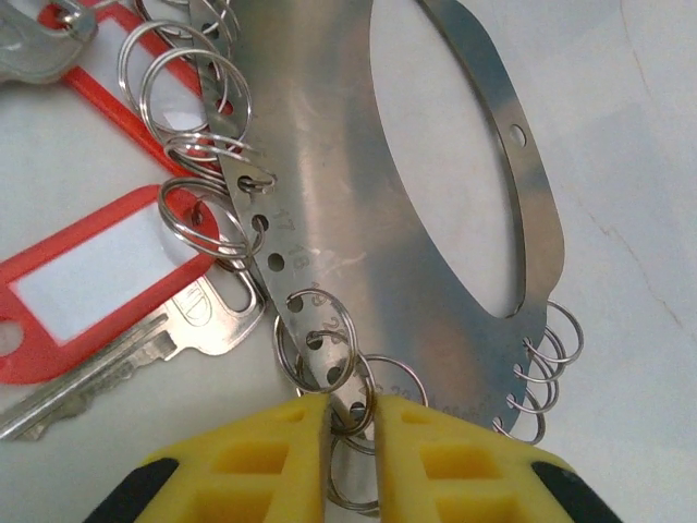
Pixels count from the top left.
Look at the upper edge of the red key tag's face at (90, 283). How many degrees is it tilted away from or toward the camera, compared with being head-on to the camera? 6° away from the camera
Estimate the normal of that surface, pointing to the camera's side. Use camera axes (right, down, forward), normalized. [0.52, -0.16, -0.84]
